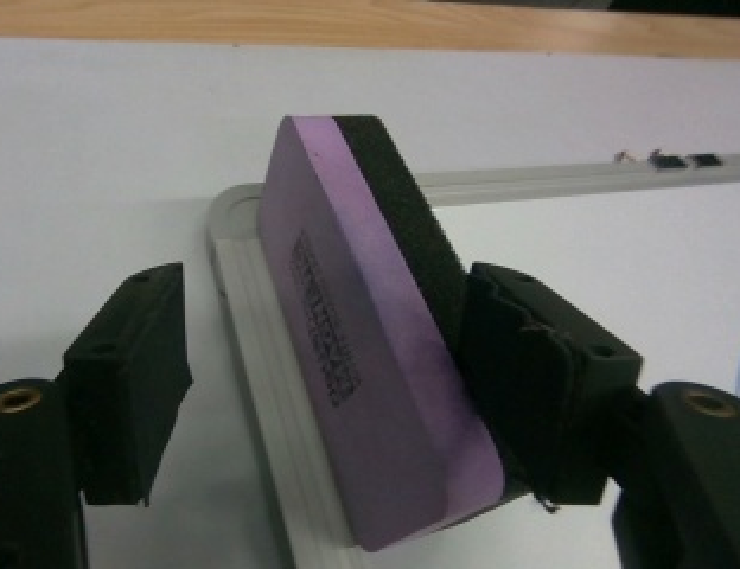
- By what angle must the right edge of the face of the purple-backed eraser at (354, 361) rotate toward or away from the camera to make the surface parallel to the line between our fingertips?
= turn it 68 degrees away from the camera
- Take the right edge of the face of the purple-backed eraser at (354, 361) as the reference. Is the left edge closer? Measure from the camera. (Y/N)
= N
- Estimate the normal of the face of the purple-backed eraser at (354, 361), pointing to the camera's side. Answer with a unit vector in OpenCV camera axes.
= [-0.85, 0.09, -0.52]
